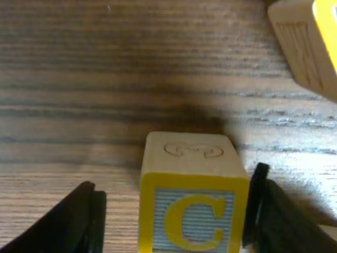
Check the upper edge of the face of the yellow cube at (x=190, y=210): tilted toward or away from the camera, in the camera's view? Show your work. Normal (right, down, forward): (0.01, 0.30, -0.96)
Result: Toward
